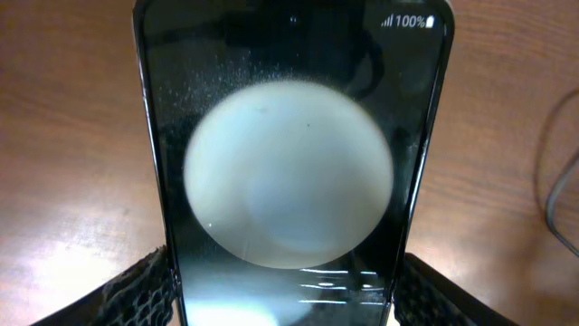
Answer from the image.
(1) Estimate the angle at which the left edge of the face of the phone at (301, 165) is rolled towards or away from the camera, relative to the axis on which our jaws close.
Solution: 1° towards the camera
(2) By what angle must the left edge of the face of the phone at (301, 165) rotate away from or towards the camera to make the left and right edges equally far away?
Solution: Turn it 3° away from the camera
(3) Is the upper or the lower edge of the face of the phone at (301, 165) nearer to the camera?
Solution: The upper edge
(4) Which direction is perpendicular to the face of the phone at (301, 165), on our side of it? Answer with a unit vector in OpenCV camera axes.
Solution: (0.01, 0.33, -0.94)
